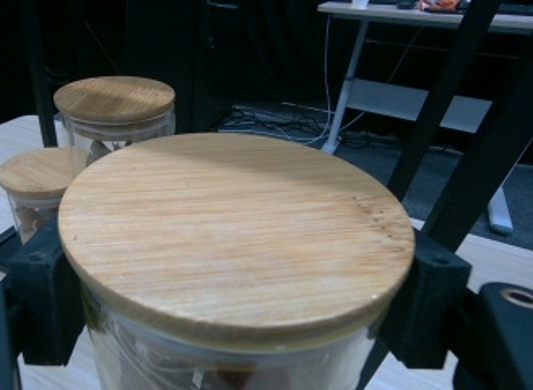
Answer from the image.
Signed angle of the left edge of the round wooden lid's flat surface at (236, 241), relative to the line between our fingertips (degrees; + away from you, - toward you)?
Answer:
-1
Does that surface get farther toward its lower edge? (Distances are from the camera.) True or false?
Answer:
false
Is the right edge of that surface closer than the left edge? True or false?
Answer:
false
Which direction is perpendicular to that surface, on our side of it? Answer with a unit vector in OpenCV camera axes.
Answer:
x=0.14, y=-0.84, z=-0.53
